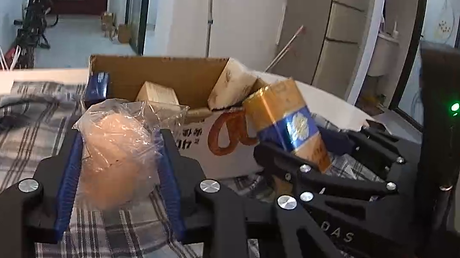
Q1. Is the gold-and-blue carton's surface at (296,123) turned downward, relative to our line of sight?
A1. No

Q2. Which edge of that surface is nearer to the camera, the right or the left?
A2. Left

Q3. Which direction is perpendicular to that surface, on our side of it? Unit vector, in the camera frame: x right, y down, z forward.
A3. [0.55, -0.35, -0.75]

